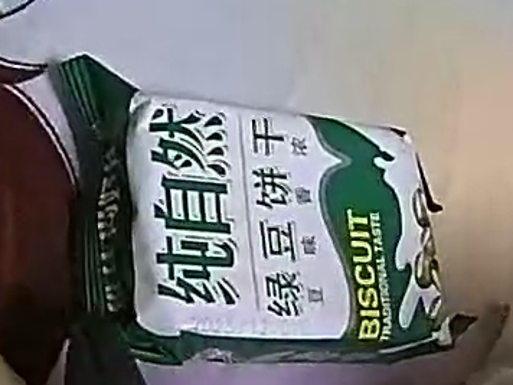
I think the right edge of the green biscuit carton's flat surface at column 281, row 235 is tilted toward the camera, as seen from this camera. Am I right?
no
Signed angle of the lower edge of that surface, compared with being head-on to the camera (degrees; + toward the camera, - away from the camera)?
20
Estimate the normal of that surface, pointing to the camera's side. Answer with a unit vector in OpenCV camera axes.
[0.50, -0.34, -0.80]
